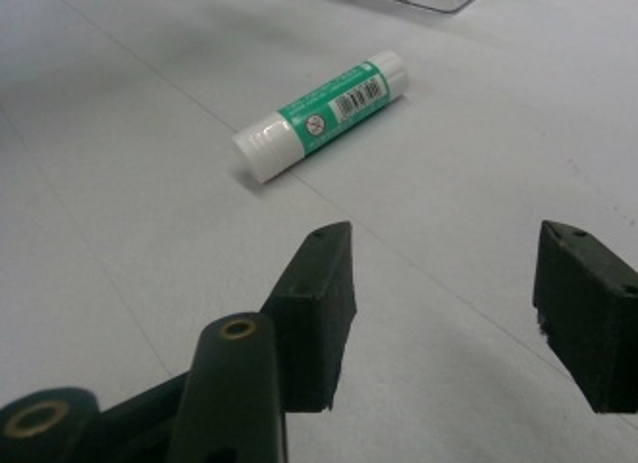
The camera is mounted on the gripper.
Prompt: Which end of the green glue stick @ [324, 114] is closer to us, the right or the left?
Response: Left.

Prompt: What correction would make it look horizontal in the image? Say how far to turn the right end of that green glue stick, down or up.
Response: Turn it down by 31°.

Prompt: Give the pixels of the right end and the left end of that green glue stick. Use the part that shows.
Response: [404, 66] and [243, 162]

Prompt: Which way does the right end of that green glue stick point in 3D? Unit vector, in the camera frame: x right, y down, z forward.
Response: [0.80, -0.58, 0.16]

